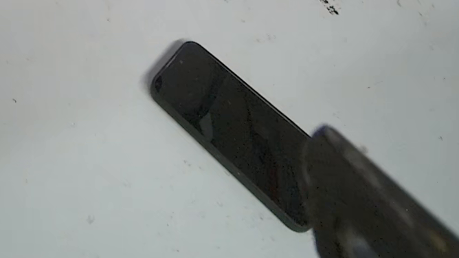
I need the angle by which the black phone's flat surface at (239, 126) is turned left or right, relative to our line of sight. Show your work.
Normal (right, down, forward): x=0.35, y=-0.47, z=-0.81
Result: right by 25°
